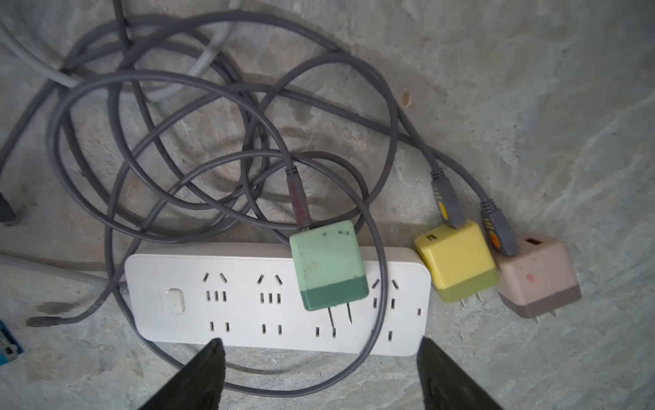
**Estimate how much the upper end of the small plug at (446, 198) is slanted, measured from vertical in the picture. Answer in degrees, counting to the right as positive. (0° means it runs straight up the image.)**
-22

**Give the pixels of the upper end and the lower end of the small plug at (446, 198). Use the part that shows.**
(435, 170) and (458, 228)

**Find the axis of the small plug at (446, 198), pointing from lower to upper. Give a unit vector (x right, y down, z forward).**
x=-0.43, y=-0.90, z=-0.04

